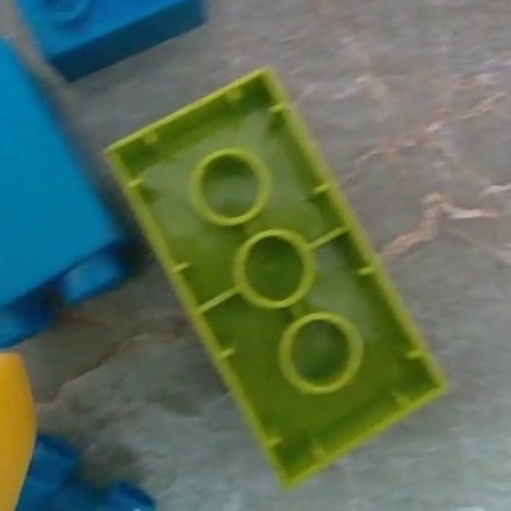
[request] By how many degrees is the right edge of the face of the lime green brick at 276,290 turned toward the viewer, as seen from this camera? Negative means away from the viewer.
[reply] 0
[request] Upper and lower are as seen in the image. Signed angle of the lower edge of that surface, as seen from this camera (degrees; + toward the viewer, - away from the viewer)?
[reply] -3
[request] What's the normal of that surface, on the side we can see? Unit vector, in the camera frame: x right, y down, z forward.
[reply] x=-0.02, y=0.01, z=-1.00
